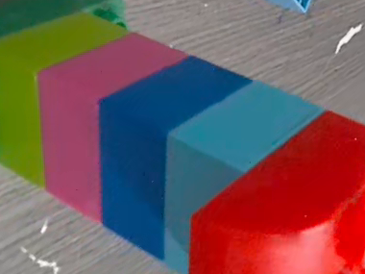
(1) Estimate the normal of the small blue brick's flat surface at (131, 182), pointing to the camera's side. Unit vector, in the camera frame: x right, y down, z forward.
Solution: [-0.63, 0.38, -0.68]
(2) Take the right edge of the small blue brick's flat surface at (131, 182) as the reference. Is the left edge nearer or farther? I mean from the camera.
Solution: farther
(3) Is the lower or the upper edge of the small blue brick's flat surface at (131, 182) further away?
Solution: lower
